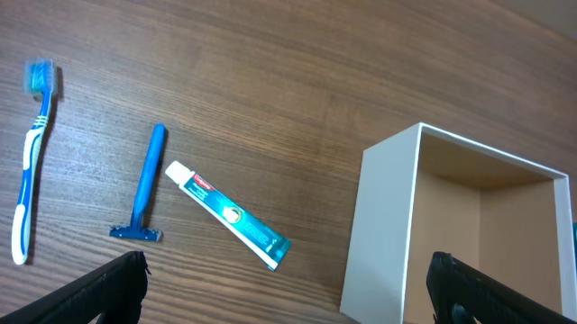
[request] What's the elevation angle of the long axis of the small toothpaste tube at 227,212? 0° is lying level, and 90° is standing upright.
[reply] 7°
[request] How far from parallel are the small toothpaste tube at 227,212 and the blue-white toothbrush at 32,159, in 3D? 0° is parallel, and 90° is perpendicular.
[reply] 53°
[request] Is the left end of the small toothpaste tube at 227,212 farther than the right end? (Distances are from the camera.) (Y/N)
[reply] N
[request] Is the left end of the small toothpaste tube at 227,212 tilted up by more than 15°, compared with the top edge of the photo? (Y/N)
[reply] Y
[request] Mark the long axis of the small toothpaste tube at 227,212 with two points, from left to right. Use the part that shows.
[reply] 169,166 and 284,256
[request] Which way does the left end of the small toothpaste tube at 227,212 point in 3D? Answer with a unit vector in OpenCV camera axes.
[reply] [-0.74, -0.64, -0.19]
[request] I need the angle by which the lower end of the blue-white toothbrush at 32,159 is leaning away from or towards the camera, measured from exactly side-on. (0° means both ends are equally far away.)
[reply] 12° towards
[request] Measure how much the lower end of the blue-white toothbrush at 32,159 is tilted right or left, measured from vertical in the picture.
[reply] 10° left
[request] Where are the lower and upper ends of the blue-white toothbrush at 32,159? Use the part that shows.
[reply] 13,264 and 49,60
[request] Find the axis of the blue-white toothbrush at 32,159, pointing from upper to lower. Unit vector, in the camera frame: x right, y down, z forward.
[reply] [0.03, 0.98, -0.22]
